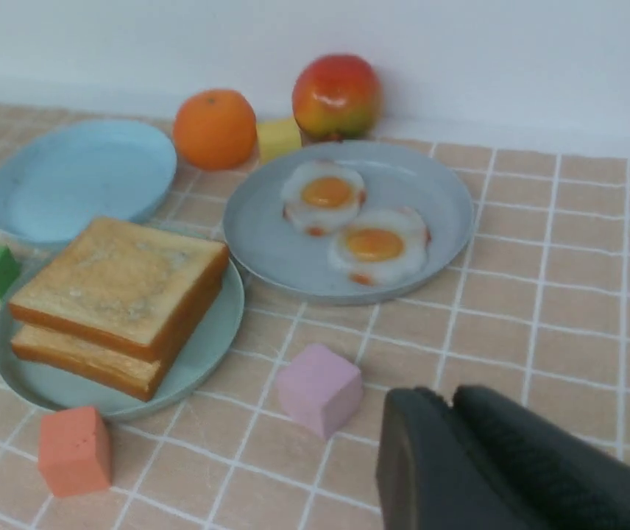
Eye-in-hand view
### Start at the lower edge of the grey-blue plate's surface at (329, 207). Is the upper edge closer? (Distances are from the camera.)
No.

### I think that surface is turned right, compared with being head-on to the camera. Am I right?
No.

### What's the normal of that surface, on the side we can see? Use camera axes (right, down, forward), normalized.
x=-0.11, y=-0.69, z=-0.71

